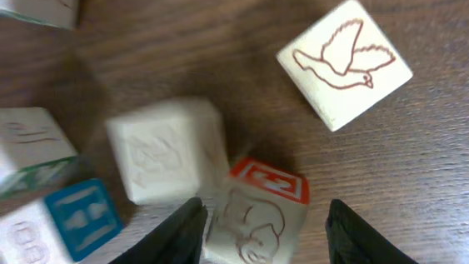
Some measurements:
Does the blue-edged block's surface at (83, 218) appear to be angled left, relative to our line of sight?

no

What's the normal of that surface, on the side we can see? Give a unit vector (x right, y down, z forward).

x=0.85, y=-0.42, z=-0.31

